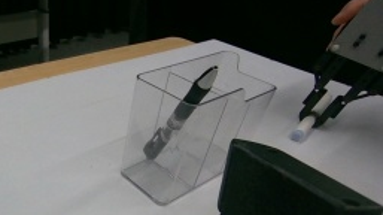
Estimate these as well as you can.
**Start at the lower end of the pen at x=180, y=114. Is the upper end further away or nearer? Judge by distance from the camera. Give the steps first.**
Ends: upper x=217, y=67; lower x=147, y=156
Axis, lower to upper (right, down, forward): [0.49, -0.65, -0.58]
Result: nearer

